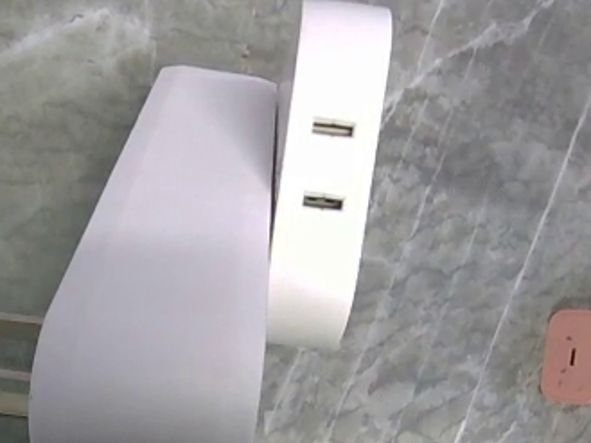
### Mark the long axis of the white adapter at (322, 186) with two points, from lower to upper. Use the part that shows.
(307, 346) and (340, 1)

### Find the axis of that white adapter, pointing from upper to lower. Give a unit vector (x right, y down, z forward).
x=-0.07, y=0.99, z=-0.14

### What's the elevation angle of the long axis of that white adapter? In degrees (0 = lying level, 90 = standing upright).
1 degree.

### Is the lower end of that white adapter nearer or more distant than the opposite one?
Nearer.

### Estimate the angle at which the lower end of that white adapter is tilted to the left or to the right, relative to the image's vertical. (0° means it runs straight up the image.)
5 degrees left.

